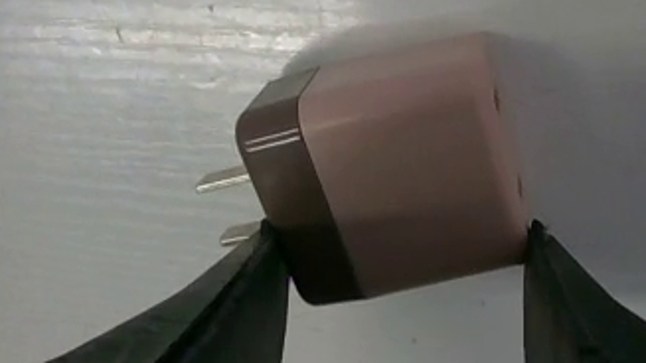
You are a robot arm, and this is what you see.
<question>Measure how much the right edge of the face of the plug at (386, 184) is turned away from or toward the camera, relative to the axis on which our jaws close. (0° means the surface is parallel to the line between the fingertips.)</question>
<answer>toward by 3 degrees</answer>
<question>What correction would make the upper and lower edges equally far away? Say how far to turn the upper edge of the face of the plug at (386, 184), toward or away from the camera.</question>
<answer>turn it away from the camera by 22 degrees</answer>
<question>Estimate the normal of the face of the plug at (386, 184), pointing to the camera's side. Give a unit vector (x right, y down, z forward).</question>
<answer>(-0.19, 0.37, -0.91)</answer>
